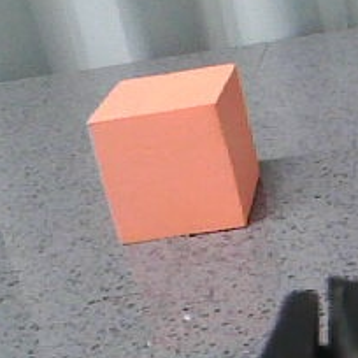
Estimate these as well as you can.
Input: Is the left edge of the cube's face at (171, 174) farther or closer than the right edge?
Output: Farther
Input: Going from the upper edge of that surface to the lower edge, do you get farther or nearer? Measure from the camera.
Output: Farther
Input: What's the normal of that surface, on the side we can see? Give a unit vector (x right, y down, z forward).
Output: x=-0.18, y=0.40, z=-0.90
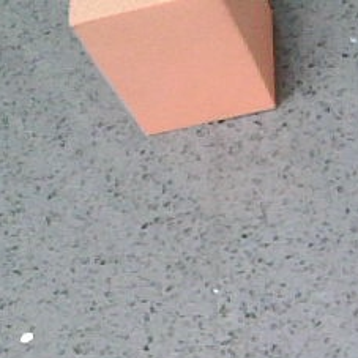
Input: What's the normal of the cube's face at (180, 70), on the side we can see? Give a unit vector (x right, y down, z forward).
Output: x=-0.03, y=0.79, z=-0.62
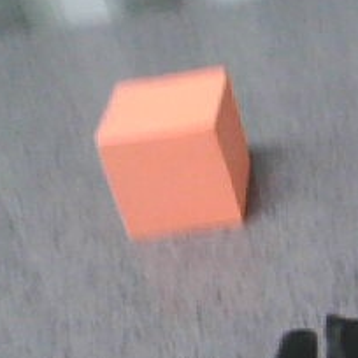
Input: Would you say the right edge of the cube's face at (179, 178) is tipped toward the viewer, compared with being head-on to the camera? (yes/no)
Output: Yes
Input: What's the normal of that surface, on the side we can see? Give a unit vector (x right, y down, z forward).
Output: x=-0.12, y=0.57, z=-0.81
